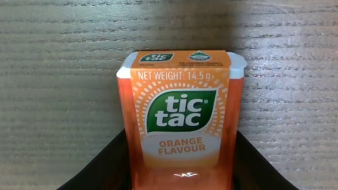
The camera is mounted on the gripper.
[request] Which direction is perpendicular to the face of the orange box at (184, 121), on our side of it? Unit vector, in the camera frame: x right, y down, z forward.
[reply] (-0.01, 0.37, -0.93)
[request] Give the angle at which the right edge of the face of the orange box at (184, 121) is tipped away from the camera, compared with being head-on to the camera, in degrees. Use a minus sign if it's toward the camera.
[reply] 3
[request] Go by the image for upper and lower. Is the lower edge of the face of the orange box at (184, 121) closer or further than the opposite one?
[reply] Further.
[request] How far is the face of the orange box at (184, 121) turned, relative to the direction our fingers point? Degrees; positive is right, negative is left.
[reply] 5
